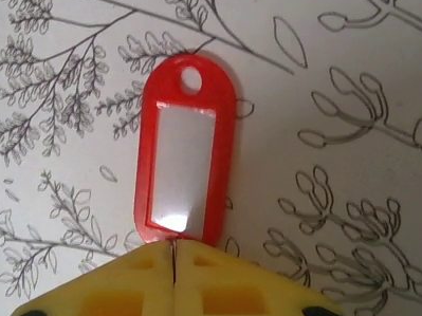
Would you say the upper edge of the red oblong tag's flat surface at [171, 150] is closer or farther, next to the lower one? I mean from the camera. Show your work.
Normal (right, down, forward): (-0.38, 0.26, -0.89)
Result: closer
